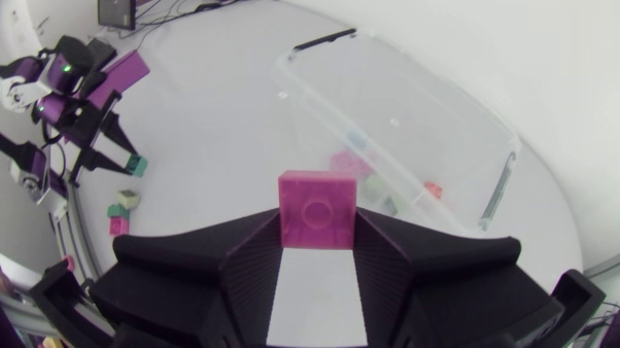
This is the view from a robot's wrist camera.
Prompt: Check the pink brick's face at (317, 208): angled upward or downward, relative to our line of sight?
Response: downward

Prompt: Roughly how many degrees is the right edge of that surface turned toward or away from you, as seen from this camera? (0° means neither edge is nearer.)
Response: 2° toward me

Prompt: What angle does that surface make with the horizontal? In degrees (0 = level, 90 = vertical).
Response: 39°

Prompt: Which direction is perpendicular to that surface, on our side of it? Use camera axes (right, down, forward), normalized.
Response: [-0.07, 0.18, -0.98]

